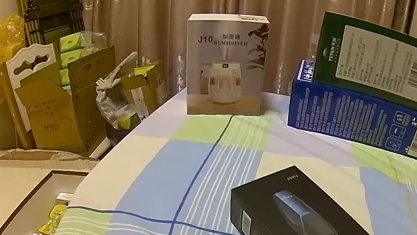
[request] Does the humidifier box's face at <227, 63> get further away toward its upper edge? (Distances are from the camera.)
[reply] No
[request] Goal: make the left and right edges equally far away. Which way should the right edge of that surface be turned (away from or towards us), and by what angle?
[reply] 0 deg
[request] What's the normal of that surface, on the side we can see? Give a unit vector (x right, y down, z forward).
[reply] [-0.06, 0.38, -0.92]
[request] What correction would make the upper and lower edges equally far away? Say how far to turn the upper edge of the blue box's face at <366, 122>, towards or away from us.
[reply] Turn it away from us by 21 deg
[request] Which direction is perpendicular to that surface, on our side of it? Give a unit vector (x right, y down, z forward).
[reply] [-0.32, 0.35, -0.88]
